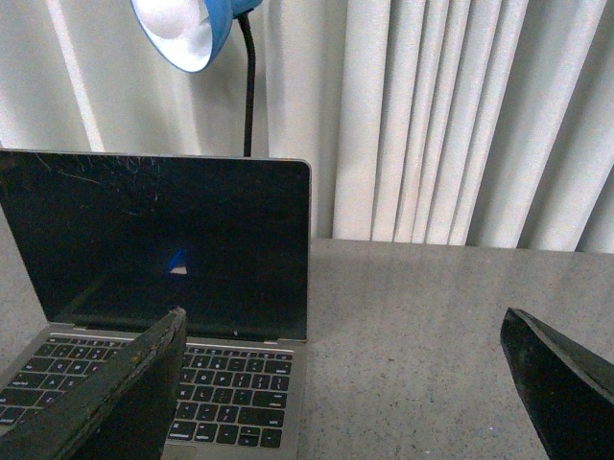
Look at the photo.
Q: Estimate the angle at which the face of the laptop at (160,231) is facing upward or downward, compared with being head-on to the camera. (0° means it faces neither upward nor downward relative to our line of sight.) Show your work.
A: Normal (right, down, forward): x=-0.07, y=0.53, z=-0.85
Result: Downward by 35 degrees.
